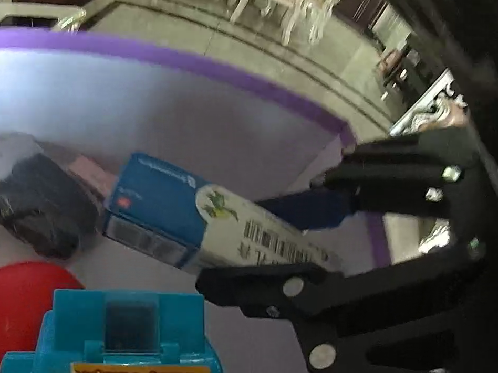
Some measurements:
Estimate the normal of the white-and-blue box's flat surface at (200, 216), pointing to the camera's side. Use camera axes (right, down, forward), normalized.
[0.48, -0.54, -0.69]

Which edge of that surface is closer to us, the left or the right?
left

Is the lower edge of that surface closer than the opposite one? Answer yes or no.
yes

